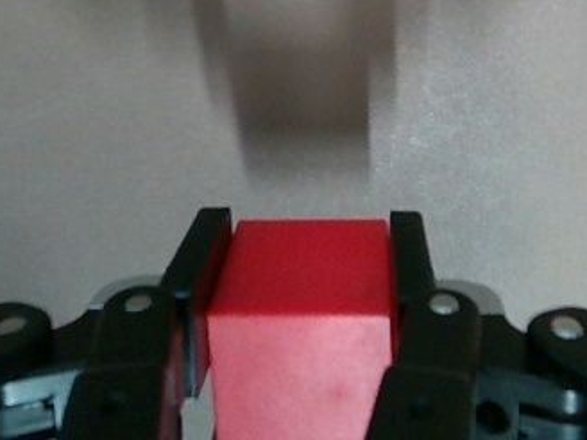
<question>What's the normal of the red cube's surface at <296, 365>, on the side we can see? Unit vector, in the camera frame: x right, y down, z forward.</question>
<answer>x=-0.13, y=0.45, z=-0.88</answer>
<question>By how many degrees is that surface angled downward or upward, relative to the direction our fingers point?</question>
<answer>6° down</answer>
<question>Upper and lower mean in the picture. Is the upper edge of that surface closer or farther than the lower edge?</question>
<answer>closer</answer>
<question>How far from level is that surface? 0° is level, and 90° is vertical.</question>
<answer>13°</answer>
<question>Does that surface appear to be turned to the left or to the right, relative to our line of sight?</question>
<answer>left</answer>
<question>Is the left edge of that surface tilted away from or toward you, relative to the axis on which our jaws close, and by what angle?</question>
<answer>3° away</answer>
